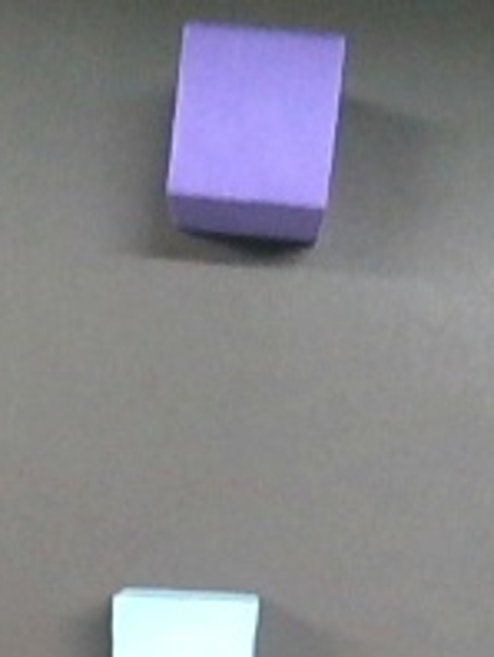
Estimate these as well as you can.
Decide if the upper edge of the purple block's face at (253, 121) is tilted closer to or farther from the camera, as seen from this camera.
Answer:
Farther
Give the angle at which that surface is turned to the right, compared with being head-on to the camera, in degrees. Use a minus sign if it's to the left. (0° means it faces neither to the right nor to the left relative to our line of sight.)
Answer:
-1
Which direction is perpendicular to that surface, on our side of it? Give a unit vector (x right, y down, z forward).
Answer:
[-0.01, -0.14, -0.99]
